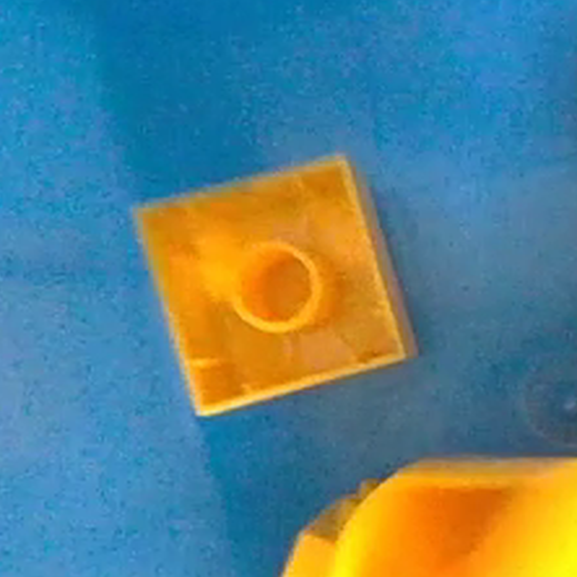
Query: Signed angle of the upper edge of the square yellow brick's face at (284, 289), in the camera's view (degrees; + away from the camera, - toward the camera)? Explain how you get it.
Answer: Normal (right, down, forward): [-0.02, -0.01, -1.00]
Result: 1
